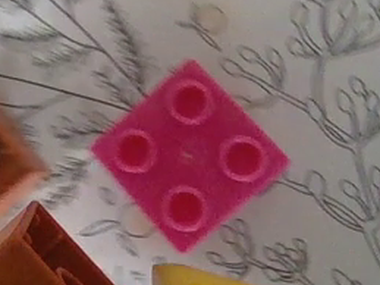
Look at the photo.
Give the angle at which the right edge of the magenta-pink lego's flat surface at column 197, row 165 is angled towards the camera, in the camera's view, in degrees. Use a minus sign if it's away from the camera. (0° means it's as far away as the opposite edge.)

-2

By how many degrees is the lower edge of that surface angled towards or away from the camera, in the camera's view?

1° towards.

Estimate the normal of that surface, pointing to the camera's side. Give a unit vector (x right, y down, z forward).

x=0.03, y=-0.05, z=-1.00

